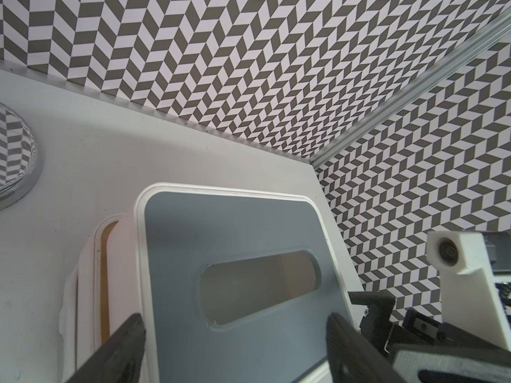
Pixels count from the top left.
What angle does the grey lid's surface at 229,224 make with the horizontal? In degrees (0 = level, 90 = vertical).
8 degrees
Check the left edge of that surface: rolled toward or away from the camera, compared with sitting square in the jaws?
Toward the camera
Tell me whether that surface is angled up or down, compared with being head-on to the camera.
Up
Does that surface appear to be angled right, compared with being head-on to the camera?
Yep
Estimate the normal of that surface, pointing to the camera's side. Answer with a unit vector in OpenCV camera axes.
[0.67, -0.35, -0.66]
